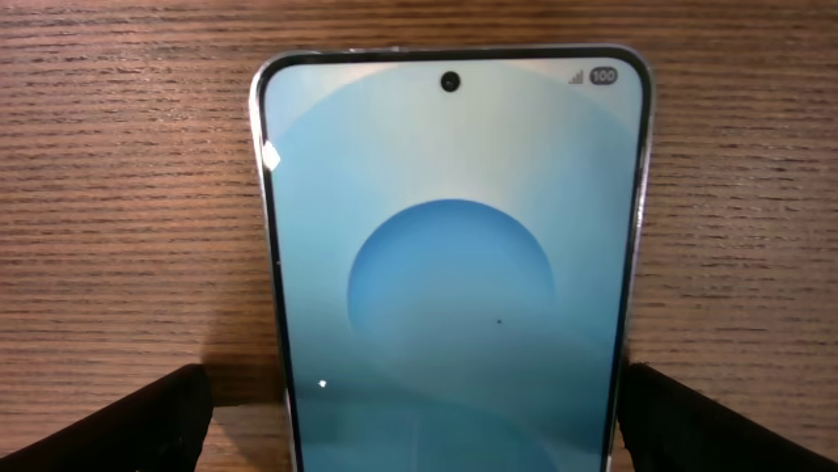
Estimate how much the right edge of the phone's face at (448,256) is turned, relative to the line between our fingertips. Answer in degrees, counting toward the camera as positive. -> 1
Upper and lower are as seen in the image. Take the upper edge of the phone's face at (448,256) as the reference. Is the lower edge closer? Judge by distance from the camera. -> no
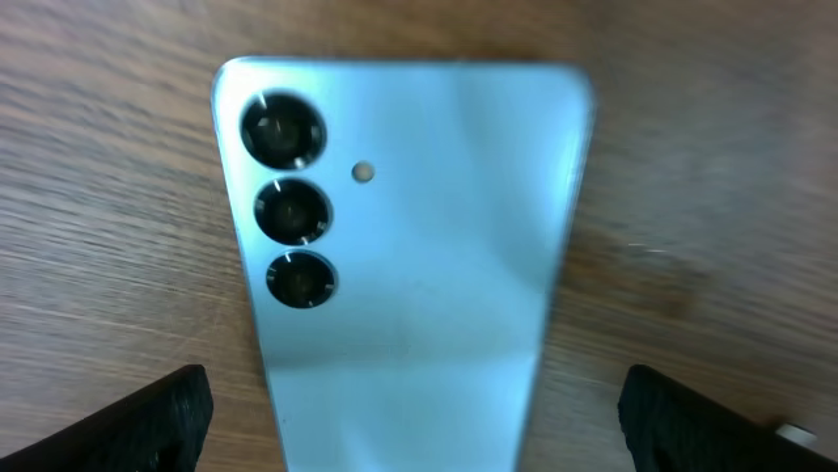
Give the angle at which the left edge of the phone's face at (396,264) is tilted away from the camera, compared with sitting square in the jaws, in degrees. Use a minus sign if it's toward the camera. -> -4
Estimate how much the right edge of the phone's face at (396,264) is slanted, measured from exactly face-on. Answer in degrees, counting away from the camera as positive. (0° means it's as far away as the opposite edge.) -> 1
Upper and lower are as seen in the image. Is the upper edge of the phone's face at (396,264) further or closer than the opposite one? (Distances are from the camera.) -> closer
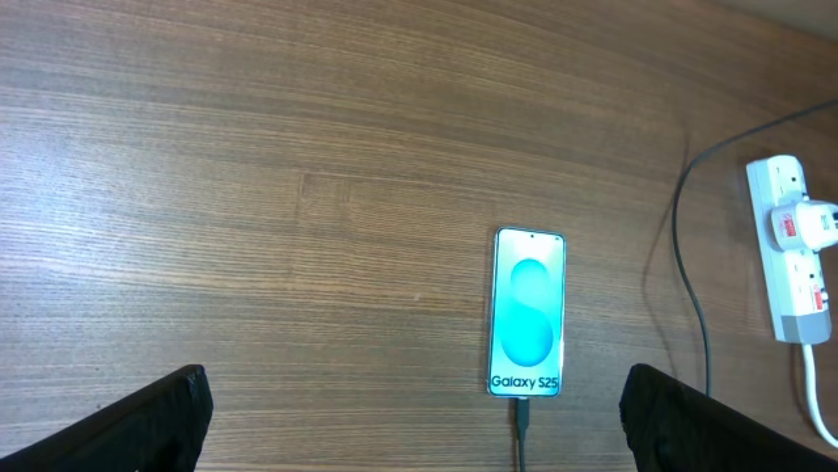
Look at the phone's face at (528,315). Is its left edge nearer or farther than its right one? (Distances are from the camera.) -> nearer
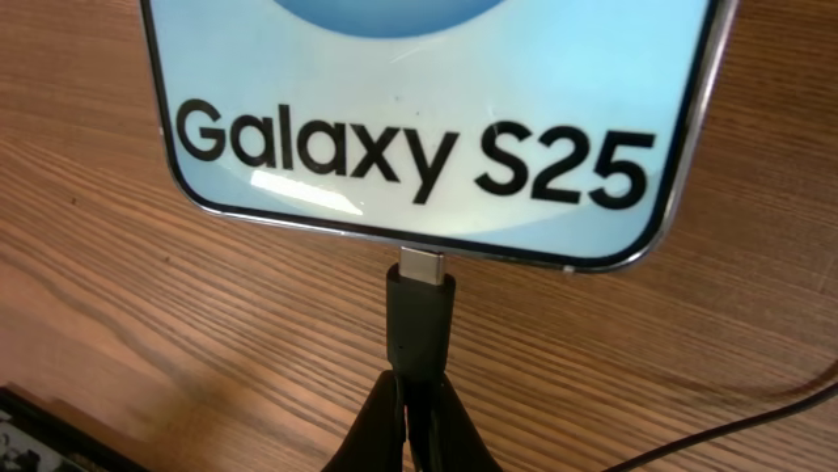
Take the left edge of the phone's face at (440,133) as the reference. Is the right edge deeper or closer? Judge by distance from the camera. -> closer
